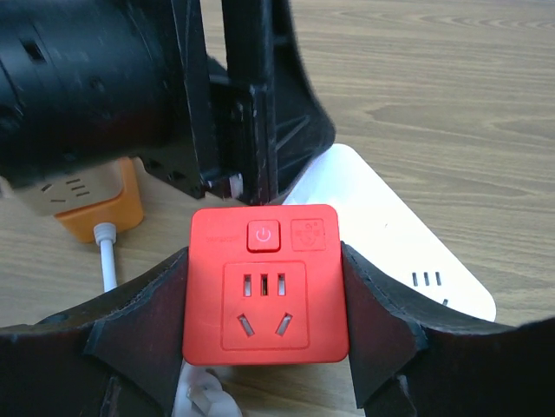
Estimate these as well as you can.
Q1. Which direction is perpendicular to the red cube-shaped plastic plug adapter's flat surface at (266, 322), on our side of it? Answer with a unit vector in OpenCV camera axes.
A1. [-0.01, -0.33, -0.94]

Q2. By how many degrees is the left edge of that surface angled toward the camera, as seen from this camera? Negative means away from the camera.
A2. -2

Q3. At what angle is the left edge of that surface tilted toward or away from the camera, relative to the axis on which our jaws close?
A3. 0 deg

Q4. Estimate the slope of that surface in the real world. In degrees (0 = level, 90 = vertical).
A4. 12 deg

